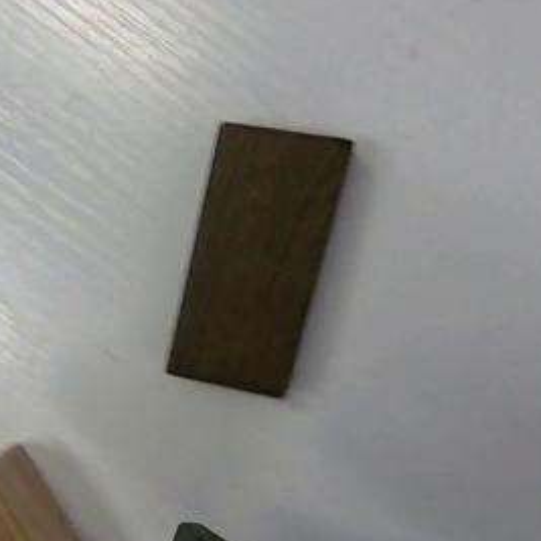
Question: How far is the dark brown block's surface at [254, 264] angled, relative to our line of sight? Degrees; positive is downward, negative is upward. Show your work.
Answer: Normal (right, down, forward): [-0.01, 0.05, -1.00]
Result: 3

